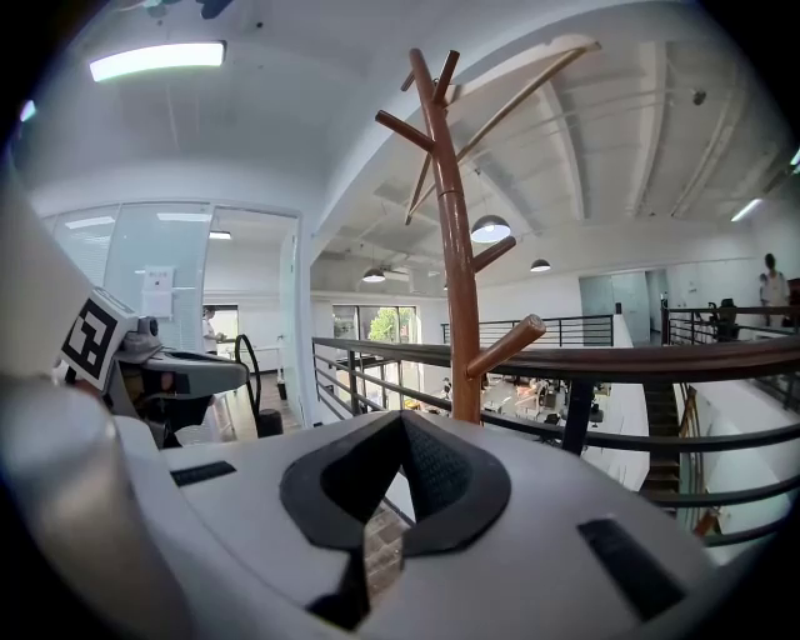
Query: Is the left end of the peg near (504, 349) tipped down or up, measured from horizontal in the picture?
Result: Down.
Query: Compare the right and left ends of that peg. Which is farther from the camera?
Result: Left.
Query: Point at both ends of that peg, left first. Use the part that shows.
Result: (465, 374) and (542, 321)
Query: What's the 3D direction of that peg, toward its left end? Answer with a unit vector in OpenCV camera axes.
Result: x=-0.20, y=0.54, z=0.82
